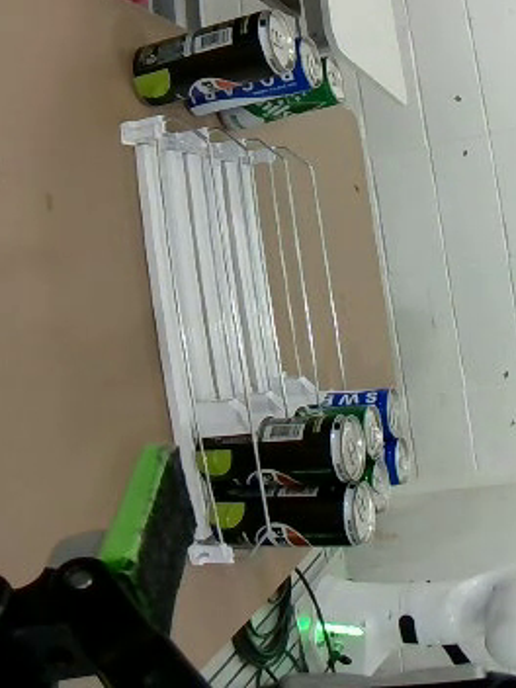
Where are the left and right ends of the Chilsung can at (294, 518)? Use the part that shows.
(213, 523) and (375, 510)
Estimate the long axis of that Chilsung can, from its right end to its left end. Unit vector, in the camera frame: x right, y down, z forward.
(-0.90, 0.15, 0.40)
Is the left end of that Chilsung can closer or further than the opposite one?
Further
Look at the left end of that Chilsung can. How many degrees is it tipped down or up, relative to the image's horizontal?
4 deg down
